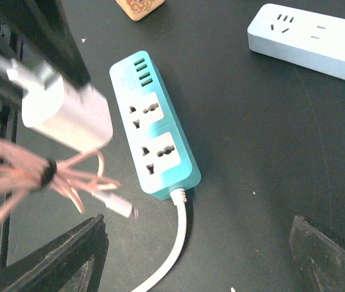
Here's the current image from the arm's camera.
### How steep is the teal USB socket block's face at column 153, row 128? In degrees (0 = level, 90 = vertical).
0°

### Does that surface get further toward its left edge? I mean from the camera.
yes

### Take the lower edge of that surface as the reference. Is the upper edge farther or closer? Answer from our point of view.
farther

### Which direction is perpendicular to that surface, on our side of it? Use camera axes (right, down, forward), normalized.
(-0.33, -0.36, -0.87)

